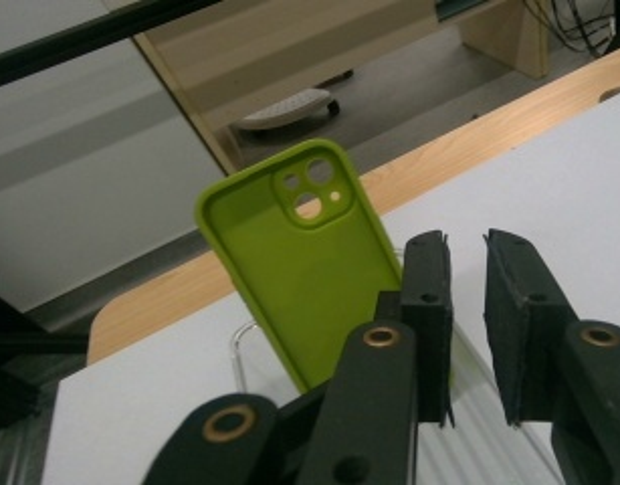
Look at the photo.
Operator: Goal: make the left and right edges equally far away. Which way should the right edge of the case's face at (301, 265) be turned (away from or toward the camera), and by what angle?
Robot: Turn it away from the camera by 1°
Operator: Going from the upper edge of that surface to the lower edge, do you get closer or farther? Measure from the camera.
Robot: Farther
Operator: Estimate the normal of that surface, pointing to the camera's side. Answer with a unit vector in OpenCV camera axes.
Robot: (0.00, 0.15, -0.99)
